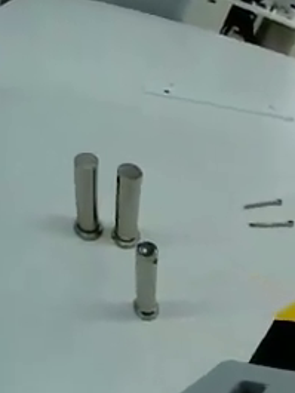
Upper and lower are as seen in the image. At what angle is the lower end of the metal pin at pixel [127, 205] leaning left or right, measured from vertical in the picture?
Left by 4°
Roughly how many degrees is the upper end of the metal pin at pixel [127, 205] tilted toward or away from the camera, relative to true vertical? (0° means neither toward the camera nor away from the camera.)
Away by 1°
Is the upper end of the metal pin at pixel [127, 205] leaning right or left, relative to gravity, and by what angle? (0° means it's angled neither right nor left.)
Right by 1°
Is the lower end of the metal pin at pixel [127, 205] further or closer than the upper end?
Further
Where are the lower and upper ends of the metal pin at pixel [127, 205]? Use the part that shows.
[125, 247] and [132, 163]
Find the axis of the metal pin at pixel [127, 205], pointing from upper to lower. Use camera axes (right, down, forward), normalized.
[-0.13, 0.77, 0.63]
